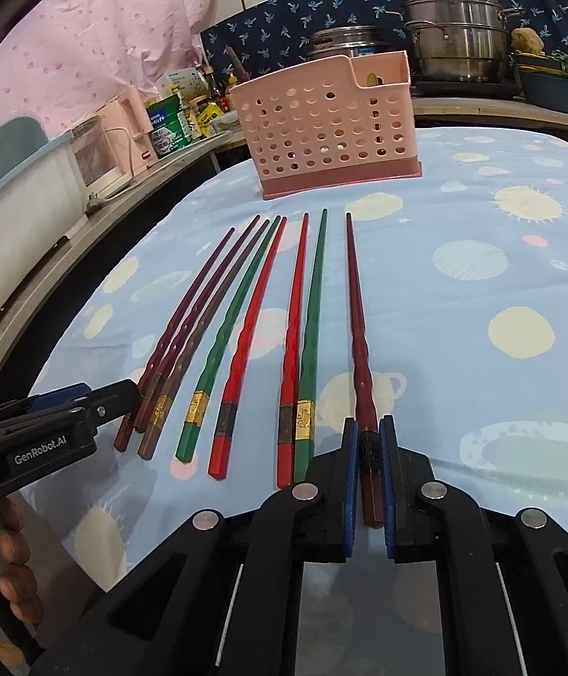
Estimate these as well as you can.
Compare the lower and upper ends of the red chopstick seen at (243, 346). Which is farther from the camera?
Upper

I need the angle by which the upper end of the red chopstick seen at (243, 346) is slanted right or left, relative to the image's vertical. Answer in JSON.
{"direction": "right", "degrees": 15}

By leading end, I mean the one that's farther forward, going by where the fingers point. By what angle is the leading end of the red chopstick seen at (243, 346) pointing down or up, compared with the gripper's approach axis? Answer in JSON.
{"direction": "up", "degrees": 34}

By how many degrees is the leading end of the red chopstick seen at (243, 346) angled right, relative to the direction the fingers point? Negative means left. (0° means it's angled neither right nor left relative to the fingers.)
-4

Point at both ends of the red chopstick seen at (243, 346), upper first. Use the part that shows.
(285, 217) and (215, 478)

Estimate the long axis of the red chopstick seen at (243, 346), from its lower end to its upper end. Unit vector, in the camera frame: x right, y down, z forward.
(0.13, -0.73, 0.67)

